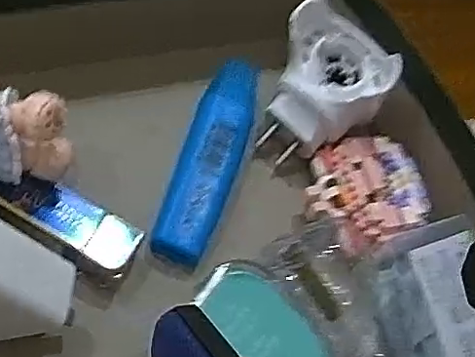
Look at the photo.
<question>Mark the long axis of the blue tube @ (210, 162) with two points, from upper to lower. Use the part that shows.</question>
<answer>(243, 61) and (171, 261)</answer>
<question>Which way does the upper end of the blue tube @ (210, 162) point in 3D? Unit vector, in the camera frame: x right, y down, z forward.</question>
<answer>(0.27, -0.78, 0.57)</answer>
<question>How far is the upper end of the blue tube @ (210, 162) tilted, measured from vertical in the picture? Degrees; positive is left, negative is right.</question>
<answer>-20</answer>
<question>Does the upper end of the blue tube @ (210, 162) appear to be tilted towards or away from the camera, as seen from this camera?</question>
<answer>away</answer>
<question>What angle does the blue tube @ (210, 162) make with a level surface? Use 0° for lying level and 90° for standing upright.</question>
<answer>5°</answer>
